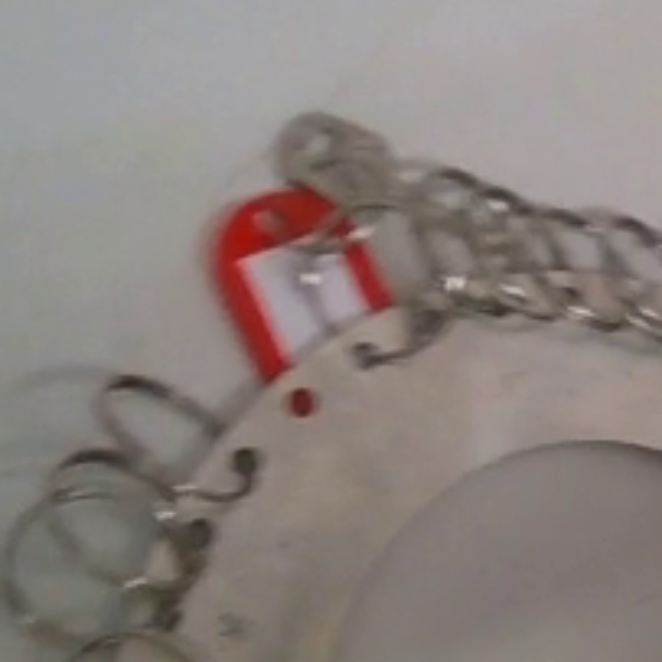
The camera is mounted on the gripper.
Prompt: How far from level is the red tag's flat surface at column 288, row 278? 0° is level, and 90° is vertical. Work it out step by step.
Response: Normal (right, down, forward): x=0.23, y=-0.21, z=-0.95
Up: x=0.22, y=-0.24, z=-0.95
Result: 2°

